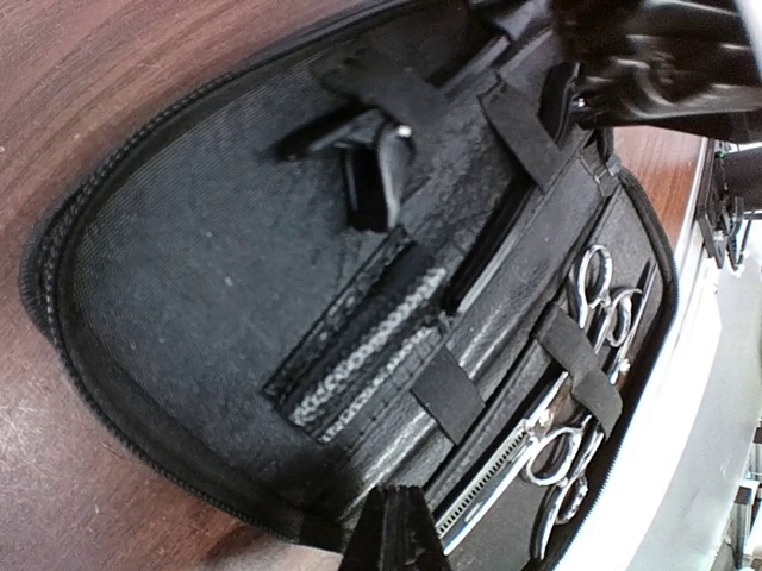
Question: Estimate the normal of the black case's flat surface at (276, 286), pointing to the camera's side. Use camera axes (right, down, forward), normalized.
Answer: [0.45, 0.02, -0.89]

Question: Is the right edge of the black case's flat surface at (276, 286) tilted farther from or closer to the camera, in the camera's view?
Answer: farther

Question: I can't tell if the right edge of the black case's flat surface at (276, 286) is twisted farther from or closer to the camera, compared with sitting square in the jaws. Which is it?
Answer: farther

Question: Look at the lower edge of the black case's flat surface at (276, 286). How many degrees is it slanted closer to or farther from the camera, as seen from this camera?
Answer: farther by 1°

